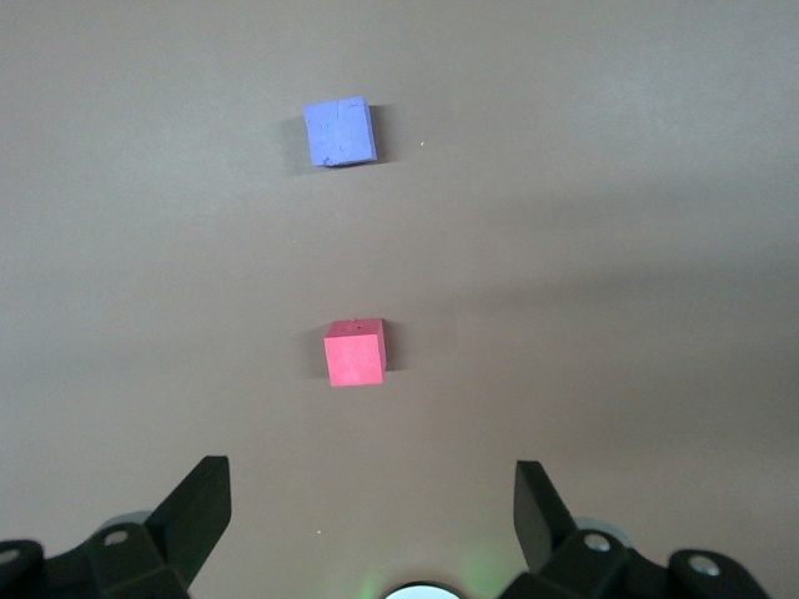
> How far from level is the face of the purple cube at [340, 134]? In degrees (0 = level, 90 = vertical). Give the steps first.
Normal (right, down, forward): [-0.03, 0.25, -0.97]
Up: [-0.04, 0.25, -0.97]
Result: 0 degrees
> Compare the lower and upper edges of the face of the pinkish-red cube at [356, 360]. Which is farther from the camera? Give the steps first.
Normal (right, down, forward): [-0.06, 0.27, -0.96]
Result: lower
